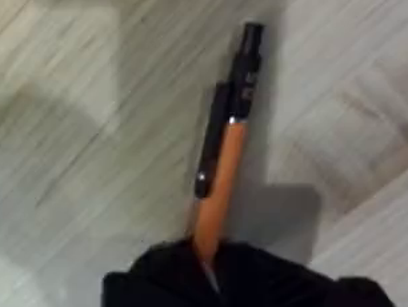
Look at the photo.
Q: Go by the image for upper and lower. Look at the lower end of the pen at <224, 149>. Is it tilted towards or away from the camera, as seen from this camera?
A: away
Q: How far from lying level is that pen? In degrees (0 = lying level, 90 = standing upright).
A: 4 deg
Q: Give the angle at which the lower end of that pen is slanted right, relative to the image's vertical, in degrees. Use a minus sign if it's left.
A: -12
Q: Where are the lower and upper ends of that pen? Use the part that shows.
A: <198, 264> and <251, 22>
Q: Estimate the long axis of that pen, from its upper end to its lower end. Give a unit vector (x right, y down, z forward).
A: x=-0.18, y=0.96, z=0.19
